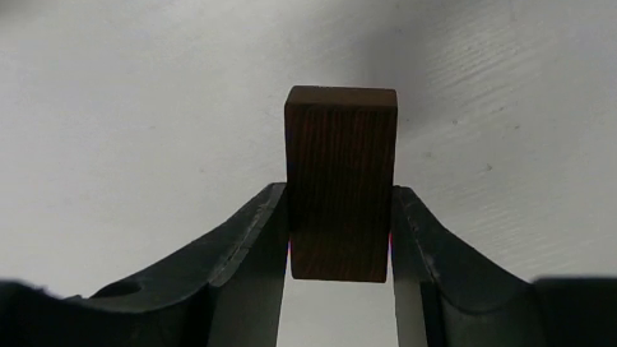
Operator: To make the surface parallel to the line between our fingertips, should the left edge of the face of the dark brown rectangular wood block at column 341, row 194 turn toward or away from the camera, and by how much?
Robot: Turn it toward the camera by 3°
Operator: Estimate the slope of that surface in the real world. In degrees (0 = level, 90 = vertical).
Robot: 1°
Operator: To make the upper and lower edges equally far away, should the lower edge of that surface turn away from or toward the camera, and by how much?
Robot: Turn it toward the camera by 31°
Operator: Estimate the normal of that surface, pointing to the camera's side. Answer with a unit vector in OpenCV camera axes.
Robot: (-0.15, 0.47, -0.87)
